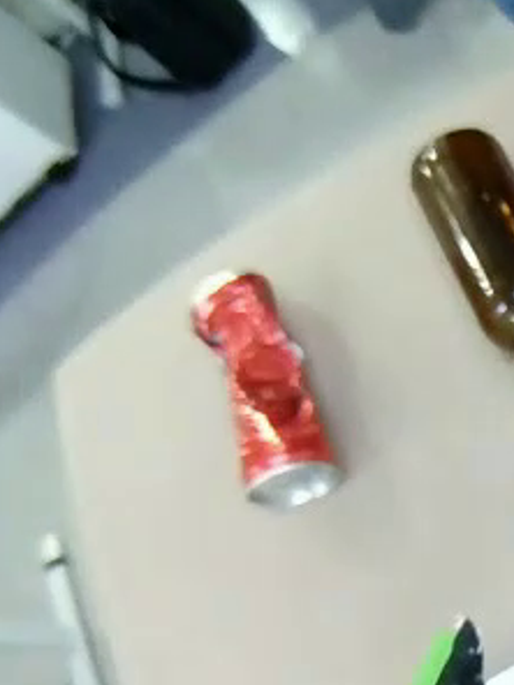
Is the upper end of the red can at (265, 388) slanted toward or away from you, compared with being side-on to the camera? away from me
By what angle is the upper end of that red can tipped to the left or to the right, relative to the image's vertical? 18° to the left
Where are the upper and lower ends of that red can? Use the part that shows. (229, 271) and (305, 503)
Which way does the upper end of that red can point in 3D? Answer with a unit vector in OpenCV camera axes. [-0.28, -0.83, 0.49]
